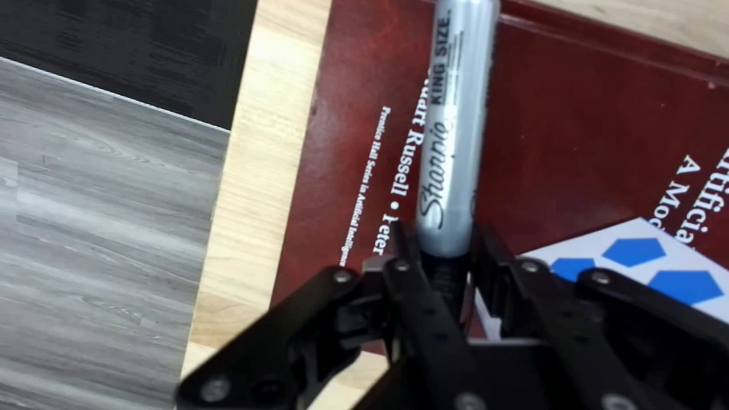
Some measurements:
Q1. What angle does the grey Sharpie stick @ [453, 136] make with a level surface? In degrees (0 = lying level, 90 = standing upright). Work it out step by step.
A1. Ends: upper [467, 0]; lower [441, 257]
Axis, lower to upper (right, down, forward): [0.04, -0.96, -0.27]
Up: [-0.05, 0.35, -0.94]
Result: 5 deg

